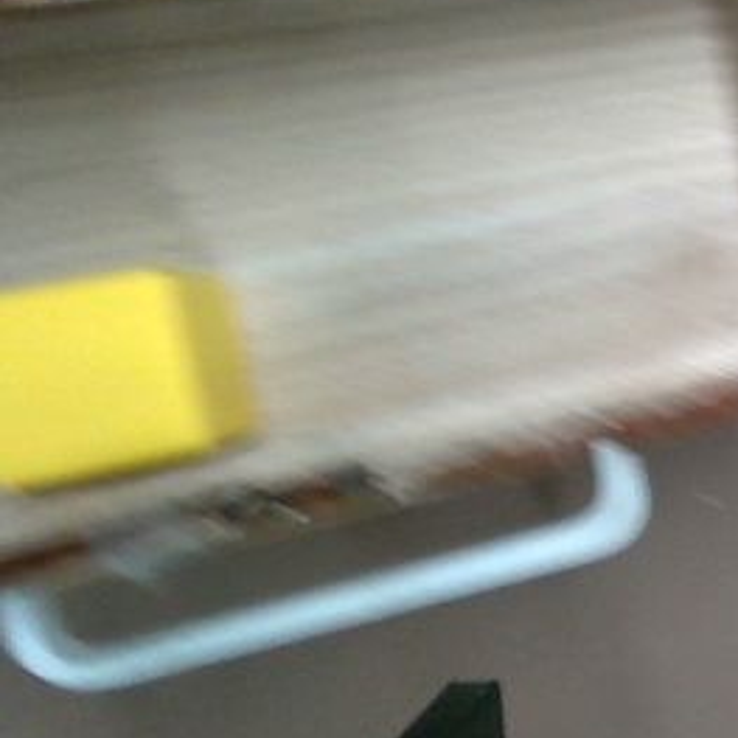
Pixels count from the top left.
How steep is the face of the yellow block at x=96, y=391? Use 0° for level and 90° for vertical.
2°.
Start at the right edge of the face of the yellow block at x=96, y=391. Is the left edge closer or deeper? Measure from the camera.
Deeper.
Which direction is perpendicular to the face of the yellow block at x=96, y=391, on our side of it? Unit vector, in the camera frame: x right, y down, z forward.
x=-0.17, y=-0.03, z=-0.99
